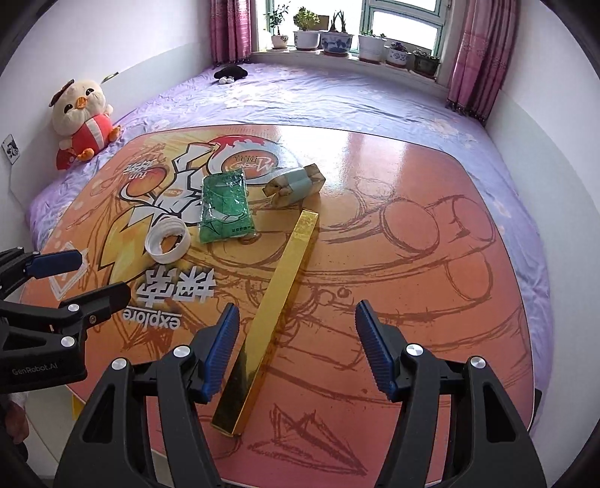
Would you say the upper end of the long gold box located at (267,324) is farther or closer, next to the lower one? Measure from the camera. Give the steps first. Ends: upper (313,211); lower (223,433)
Axis, lower to upper (right, down, forward): [0.31, -0.76, 0.57]
Result: Farther.
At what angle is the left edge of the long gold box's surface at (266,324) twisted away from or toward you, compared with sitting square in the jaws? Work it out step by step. Normal (right, down, forward): [0.04, -0.59, -0.81]
Line between the fingertips: [1.00, 0.00, 0.00]
Result: 2° toward me.
